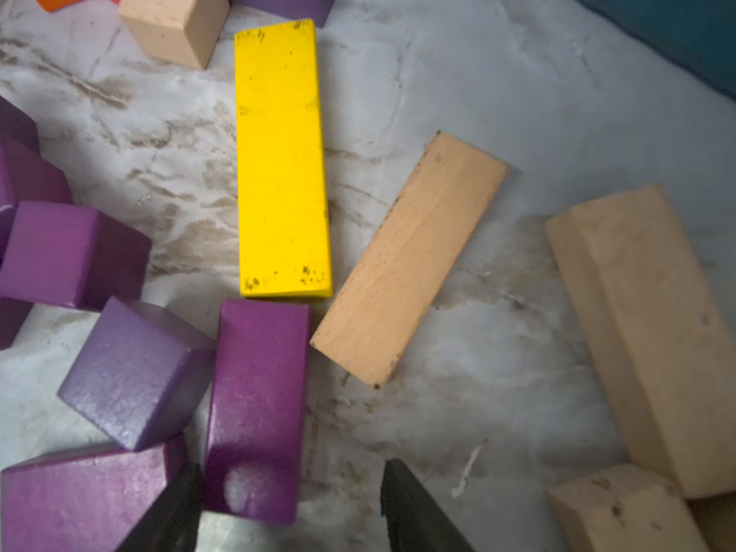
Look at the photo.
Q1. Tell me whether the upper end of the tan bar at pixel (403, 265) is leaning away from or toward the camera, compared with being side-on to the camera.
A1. Away

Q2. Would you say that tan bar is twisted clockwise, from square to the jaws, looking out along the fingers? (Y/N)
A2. Y

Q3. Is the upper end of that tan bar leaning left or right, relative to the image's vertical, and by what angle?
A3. Right by 29°

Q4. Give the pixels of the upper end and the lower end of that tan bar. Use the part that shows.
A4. (469, 143) and (345, 370)

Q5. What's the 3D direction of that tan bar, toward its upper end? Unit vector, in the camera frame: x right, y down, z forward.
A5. (0.49, -0.85, 0.21)

